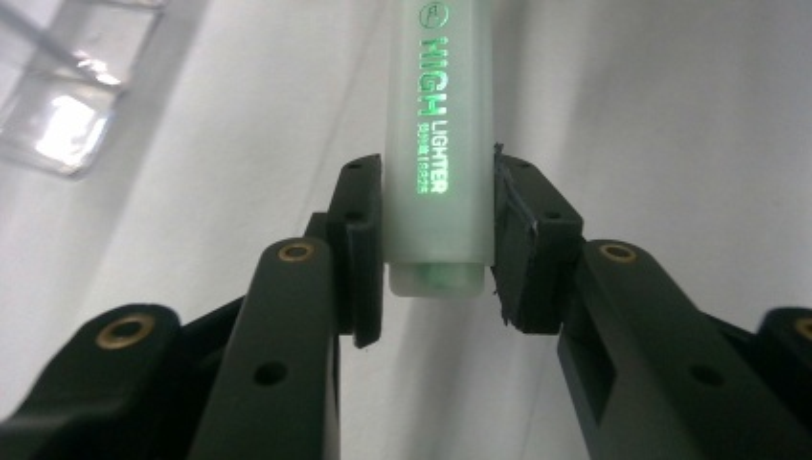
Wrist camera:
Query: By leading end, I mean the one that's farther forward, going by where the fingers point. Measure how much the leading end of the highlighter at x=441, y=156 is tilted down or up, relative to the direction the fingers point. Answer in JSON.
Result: {"direction": "up", "degrees": 62}
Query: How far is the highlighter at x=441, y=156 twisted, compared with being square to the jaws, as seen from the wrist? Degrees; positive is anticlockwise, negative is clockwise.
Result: -1
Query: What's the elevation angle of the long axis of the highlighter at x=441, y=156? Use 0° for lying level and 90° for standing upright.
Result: 4 deg
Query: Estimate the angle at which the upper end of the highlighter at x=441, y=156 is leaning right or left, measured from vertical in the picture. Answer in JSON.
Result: {"direction": "none", "degrees": 0}
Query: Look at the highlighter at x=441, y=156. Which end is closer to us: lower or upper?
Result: the lower end
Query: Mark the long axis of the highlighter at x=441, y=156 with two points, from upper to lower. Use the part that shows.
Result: x=442, y=0 and x=440, y=296
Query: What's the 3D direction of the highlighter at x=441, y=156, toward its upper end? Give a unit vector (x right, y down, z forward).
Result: x=0.02, y=-0.98, z=0.18
